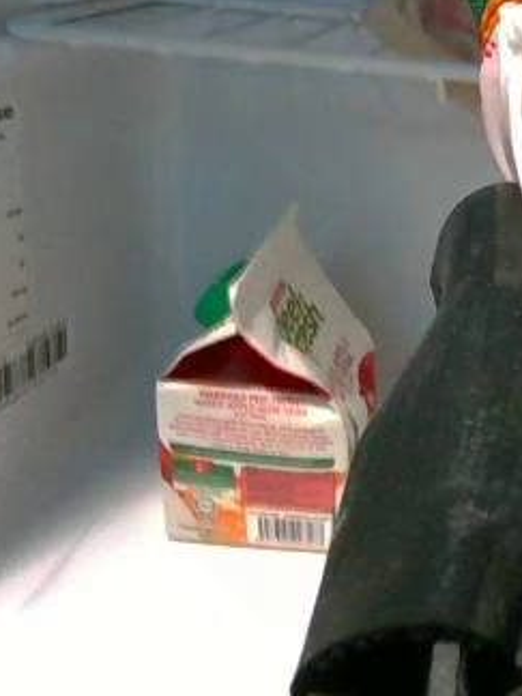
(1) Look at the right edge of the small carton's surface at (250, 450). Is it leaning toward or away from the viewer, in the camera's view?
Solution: toward the viewer
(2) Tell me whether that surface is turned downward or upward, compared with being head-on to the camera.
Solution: downward
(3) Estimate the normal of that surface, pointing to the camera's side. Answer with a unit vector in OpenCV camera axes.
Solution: x=-0.27, y=0.45, z=-0.85
